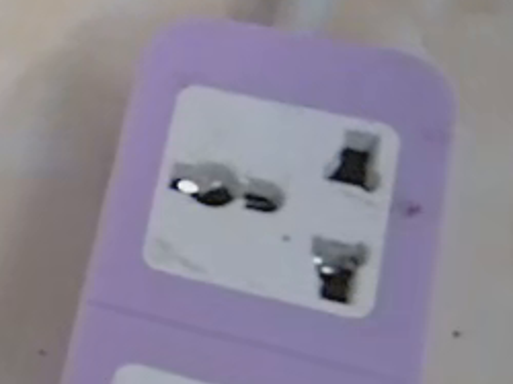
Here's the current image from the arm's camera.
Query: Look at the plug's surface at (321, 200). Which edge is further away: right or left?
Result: Right.
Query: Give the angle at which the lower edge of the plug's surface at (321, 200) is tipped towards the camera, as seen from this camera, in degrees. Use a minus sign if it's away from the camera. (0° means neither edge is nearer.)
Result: 30
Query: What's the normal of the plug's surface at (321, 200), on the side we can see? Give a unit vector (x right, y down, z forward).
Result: x=0.18, y=-0.49, z=-0.85
